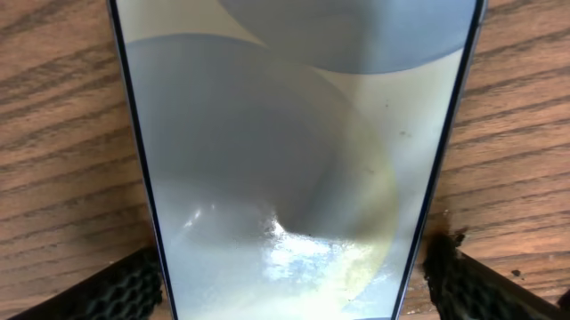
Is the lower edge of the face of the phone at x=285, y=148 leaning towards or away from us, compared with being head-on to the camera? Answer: away from us
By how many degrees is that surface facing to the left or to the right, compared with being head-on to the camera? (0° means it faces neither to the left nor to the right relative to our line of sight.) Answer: to the left by 1 degree
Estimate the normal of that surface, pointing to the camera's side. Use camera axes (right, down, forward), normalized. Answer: (-0.01, 0.40, -0.91)
